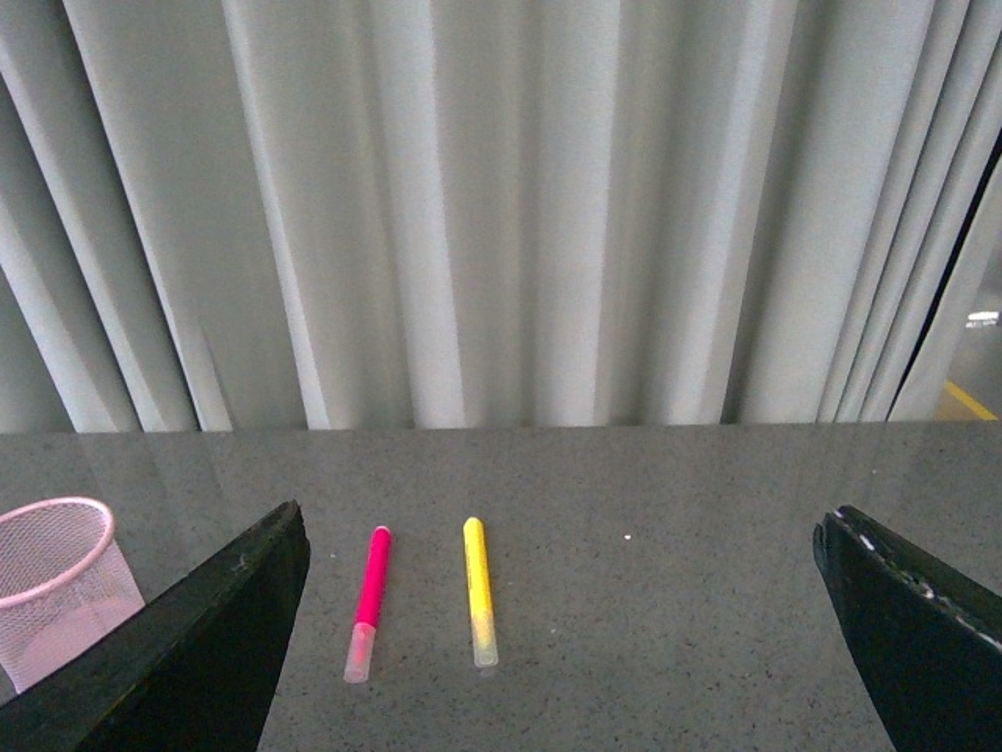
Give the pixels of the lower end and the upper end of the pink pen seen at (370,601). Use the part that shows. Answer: (354,683) and (384,526)
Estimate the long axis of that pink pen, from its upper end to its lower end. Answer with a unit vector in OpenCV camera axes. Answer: (0.02, 0.54, -0.84)
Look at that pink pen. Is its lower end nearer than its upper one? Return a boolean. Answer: True
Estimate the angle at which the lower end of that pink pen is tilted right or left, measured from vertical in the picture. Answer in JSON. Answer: {"direction": "left", "degrees": 11}
